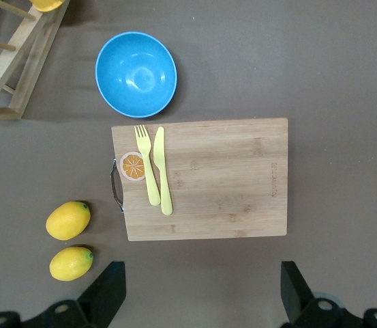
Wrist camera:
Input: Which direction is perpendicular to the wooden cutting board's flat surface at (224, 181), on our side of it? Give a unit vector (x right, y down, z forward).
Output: (-0.14, 0.23, -0.96)
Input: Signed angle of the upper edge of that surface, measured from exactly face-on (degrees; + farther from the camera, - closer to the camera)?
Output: -17
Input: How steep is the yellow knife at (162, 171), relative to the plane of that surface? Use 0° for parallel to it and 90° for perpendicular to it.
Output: 1°
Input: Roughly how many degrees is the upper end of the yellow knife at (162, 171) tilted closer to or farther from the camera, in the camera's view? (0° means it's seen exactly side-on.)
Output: closer by 13°
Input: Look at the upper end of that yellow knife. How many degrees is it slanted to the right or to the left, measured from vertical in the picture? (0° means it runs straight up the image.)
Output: left by 7°
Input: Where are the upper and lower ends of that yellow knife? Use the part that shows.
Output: (156, 127) and (168, 215)
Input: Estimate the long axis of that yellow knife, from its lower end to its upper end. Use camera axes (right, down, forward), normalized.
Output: (-0.10, -0.97, -0.21)
